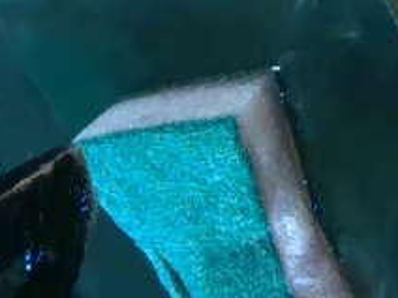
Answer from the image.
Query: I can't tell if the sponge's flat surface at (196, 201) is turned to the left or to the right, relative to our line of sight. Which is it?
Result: left
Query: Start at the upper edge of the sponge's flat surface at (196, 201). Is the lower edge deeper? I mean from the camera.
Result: yes
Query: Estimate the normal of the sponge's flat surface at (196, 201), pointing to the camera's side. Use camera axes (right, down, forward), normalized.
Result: [-0.47, 0.51, -0.71]
